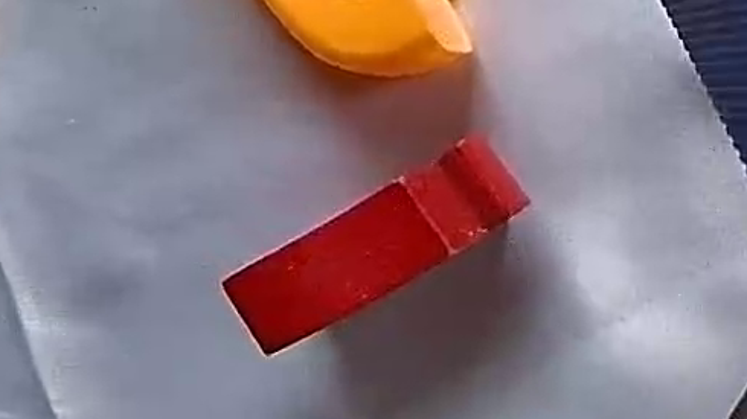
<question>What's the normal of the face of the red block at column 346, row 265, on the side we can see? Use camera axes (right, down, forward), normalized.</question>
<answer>x=-0.27, y=0.13, z=-0.95</answer>
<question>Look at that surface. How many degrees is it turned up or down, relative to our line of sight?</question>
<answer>11° down</answer>
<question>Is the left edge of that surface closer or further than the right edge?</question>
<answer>further</answer>
